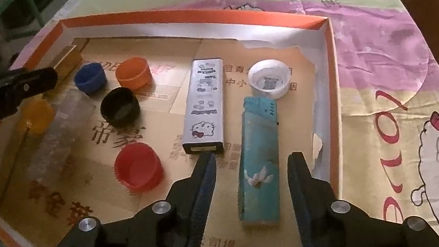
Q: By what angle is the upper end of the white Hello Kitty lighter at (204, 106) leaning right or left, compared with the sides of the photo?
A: 1 degree right.
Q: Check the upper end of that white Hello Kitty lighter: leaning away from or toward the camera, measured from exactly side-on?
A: Away.
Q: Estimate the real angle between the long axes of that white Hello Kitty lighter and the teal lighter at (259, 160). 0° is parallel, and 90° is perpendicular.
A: 9 degrees.
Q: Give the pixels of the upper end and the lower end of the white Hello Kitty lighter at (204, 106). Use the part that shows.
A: (206, 57) and (204, 154)
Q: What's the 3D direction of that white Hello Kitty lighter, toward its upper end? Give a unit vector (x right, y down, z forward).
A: x=-0.02, y=-0.81, z=0.58
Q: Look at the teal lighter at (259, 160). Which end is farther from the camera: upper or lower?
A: Upper.
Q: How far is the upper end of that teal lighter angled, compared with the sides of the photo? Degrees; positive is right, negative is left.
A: 1
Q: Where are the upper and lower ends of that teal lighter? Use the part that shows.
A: (259, 92) and (258, 227)
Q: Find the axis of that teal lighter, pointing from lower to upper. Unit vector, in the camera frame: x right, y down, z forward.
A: x=0.09, y=-0.87, z=0.48
